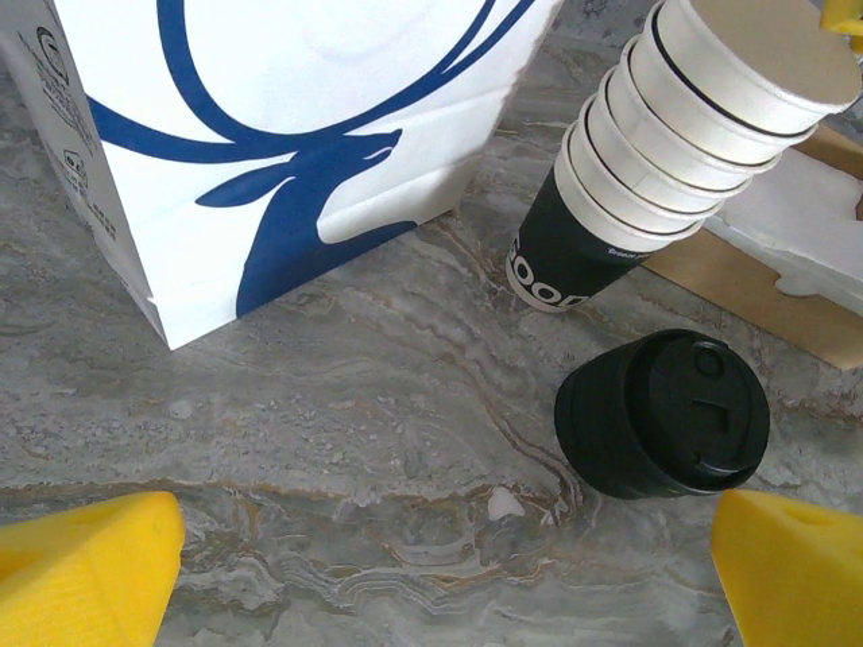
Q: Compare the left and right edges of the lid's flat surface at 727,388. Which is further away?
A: The right edge
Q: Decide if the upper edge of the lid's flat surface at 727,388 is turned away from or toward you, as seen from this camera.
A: Away from me
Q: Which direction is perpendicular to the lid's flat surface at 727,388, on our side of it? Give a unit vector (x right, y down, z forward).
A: (0.17, -0.41, -0.90)
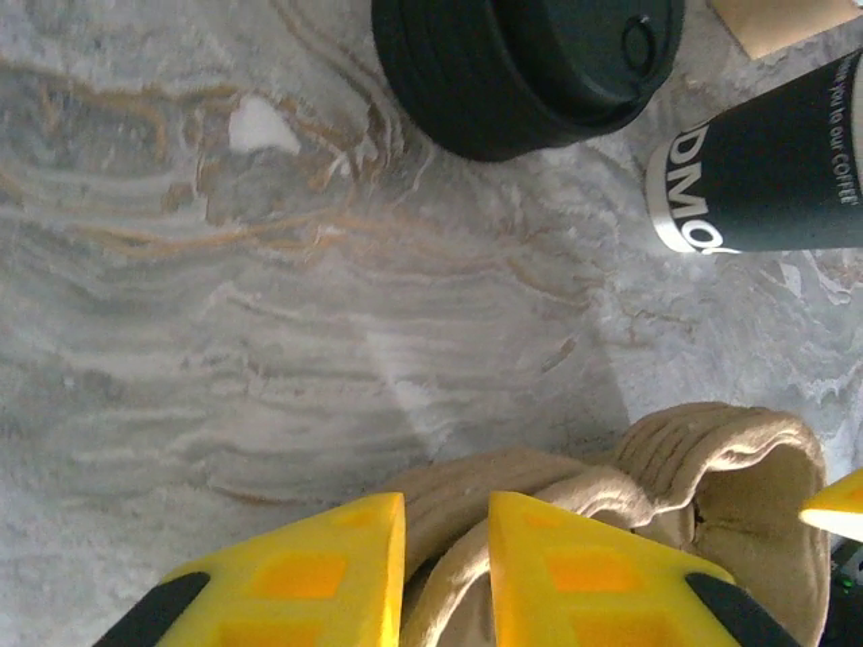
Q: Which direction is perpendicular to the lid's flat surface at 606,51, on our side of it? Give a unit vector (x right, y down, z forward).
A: (0.57, 0.10, -0.82)
